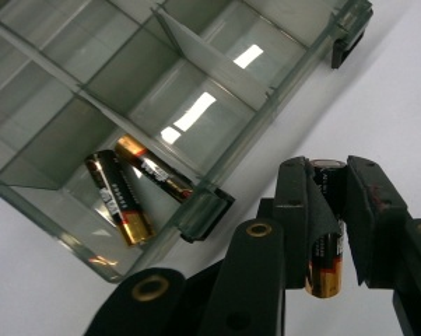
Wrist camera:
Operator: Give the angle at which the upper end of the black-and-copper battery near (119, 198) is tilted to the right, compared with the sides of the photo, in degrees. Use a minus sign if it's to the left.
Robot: -25
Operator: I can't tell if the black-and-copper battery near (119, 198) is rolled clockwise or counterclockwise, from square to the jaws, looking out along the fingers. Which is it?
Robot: CCW
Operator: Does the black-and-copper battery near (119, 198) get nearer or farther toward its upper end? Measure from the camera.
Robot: Farther
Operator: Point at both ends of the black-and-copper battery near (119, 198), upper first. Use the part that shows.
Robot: (98, 152) and (140, 243)
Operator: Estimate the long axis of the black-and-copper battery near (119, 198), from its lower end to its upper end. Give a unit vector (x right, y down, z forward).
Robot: (-0.43, -0.87, 0.23)
